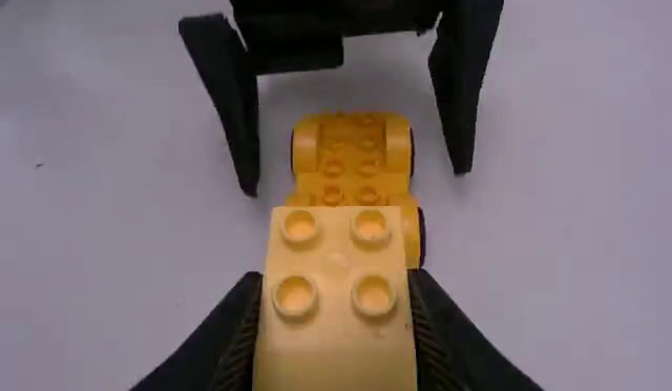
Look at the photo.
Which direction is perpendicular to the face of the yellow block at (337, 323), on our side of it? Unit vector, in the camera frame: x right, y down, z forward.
x=-0.03, y=-0.52, z=-0.86
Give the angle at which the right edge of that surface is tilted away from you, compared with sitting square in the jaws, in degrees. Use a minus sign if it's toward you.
-1
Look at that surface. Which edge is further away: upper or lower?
upper
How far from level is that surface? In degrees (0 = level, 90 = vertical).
3°
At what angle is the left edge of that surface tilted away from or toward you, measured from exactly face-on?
away by 2°
